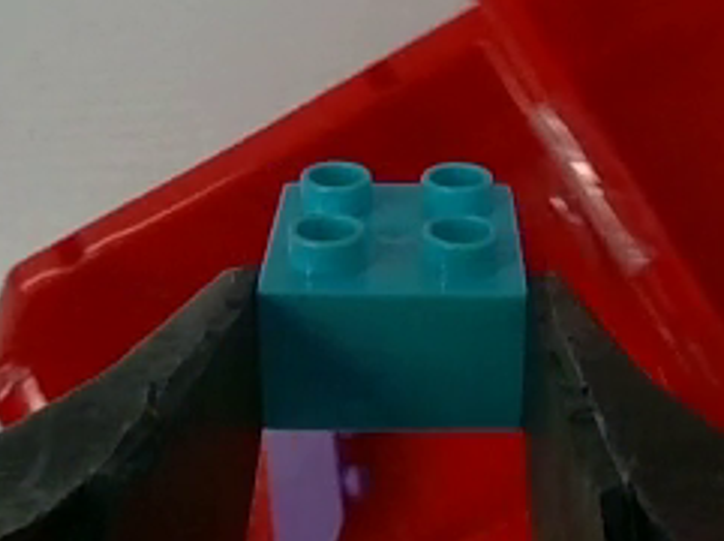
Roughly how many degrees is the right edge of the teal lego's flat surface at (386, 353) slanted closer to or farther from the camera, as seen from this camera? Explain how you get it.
Normal (right, down, forward): (-0.04, 0.46, -0.89)
Result: 1 degree closer to the camera

